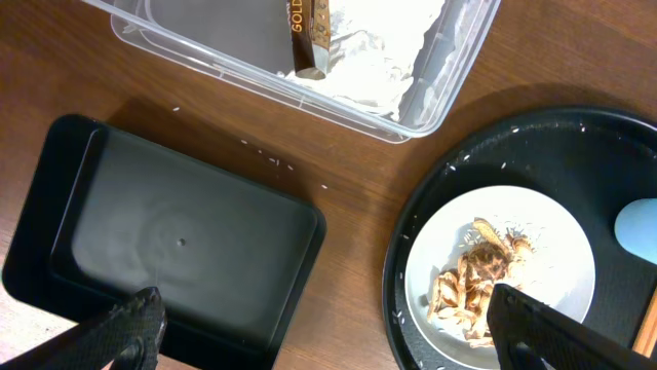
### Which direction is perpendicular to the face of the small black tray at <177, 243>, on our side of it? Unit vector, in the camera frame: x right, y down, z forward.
[-0.01, 0.06, -1.00]

